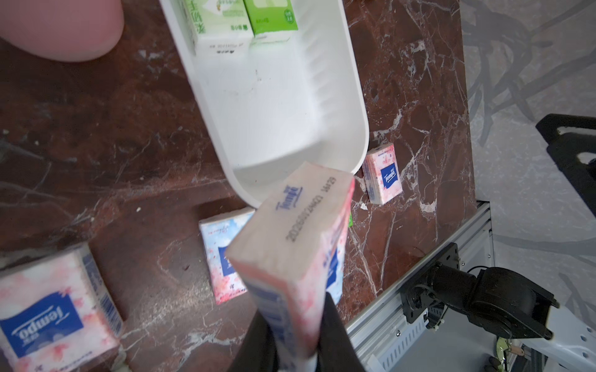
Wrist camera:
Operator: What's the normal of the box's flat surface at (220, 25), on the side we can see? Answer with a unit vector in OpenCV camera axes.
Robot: [0.49, 0.05, -0.87]
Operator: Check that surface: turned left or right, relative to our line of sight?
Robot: Right
